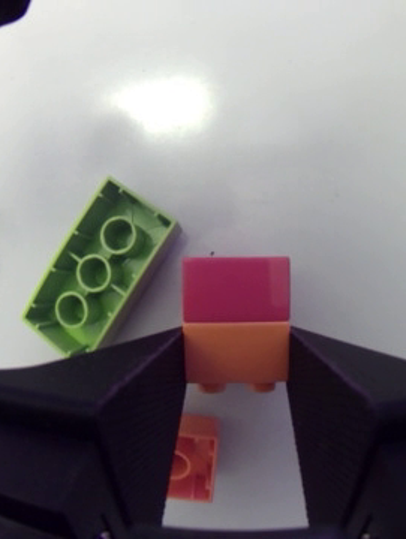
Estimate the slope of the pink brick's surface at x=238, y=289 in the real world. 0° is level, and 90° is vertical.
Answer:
4°
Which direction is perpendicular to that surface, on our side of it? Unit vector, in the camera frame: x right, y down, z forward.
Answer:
x=-0.11, y=-0.04, z=-0.99
